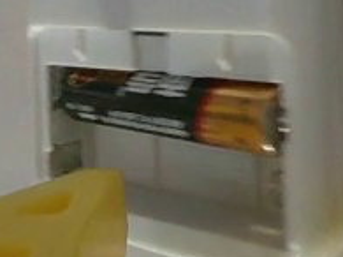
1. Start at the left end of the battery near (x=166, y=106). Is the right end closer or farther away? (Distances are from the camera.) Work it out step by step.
Ends: right (x=284, y=121); left (x=45, y=91)
Axis, left to right (right, down, forward): (0.76, 0.12, -0.64)
Result: closer
